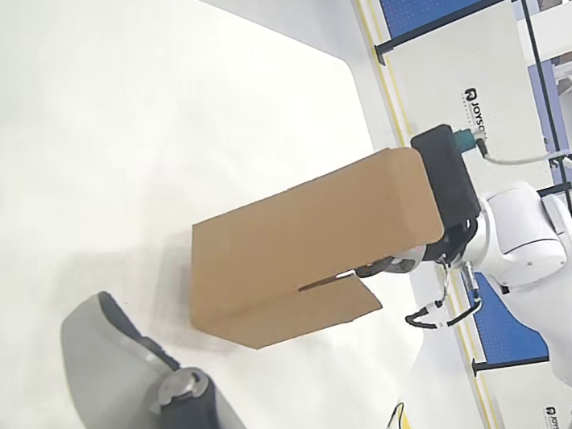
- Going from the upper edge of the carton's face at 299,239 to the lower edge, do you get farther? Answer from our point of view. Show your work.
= Normal (right, down, forward): [-0.55, -0.30, -0.78]
Result: nope
